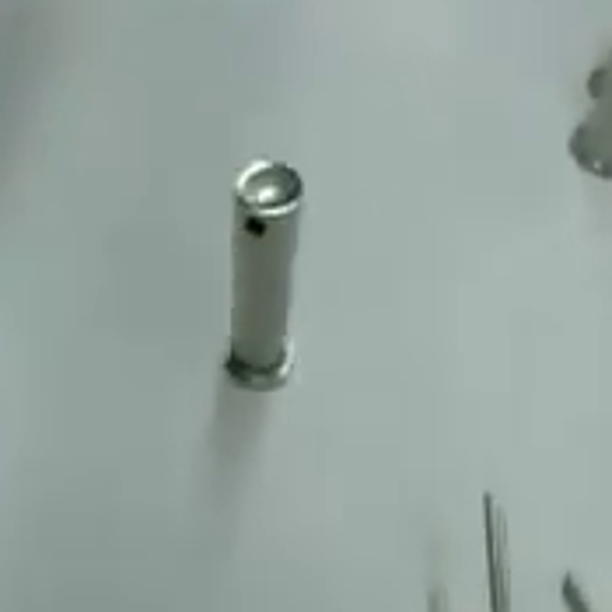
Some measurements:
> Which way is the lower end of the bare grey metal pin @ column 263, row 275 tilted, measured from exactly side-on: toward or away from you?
away from me
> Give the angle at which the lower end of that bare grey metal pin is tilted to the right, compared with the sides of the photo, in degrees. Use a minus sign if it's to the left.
-4
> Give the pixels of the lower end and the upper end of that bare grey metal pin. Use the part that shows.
column 258, row 386 and column 273, row 163
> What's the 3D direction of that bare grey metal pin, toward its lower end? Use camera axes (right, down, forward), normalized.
[-0.08, 0.57, 0.81]
